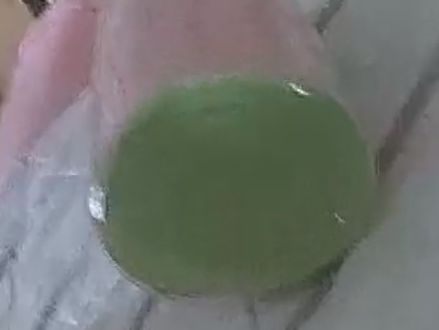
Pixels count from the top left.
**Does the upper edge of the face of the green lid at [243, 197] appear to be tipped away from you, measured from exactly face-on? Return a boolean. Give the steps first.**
Normal (right, down, forward): (0.09, 0.46, -0.89)
Result: False

